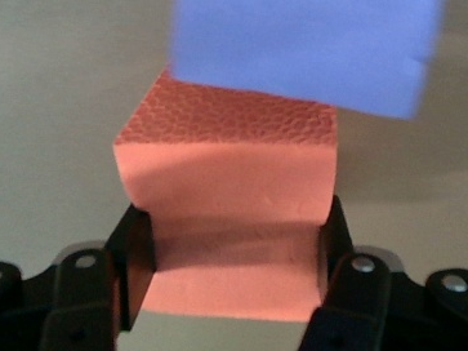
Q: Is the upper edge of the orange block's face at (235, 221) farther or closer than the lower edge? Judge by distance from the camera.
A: Closer.
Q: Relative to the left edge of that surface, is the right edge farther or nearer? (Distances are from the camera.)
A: Nearer.
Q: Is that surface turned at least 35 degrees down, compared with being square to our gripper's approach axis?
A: No.
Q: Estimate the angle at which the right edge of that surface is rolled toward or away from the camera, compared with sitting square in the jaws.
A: Toward by 6 degrees.
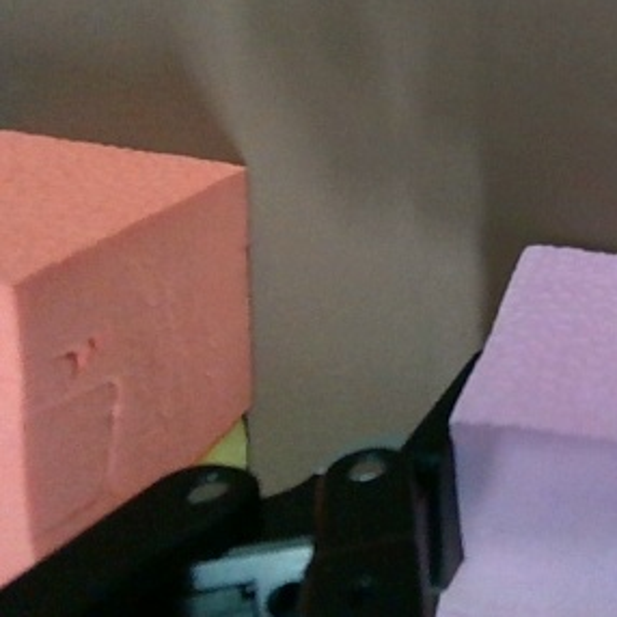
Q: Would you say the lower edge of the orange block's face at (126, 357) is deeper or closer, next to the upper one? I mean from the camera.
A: Deeper.
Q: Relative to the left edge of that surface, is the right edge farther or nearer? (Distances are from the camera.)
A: Farther.
